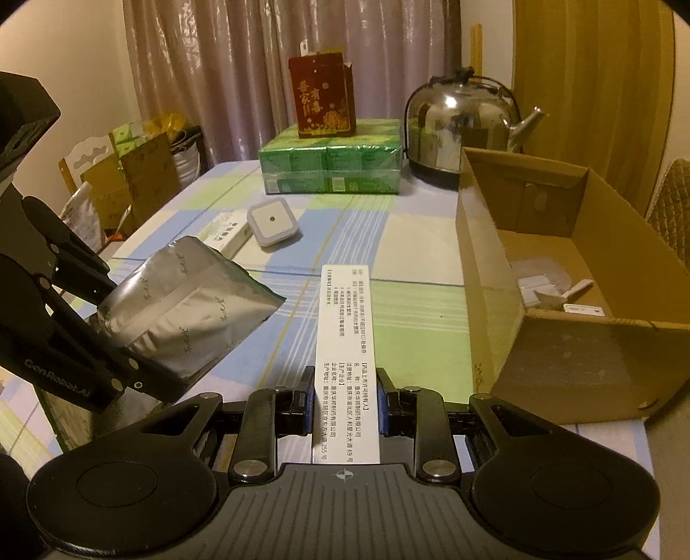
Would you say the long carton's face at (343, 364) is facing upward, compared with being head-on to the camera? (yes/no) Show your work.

Normal (right, down, forward): (-0.02, -0.70, -0.71)
Result: Yes

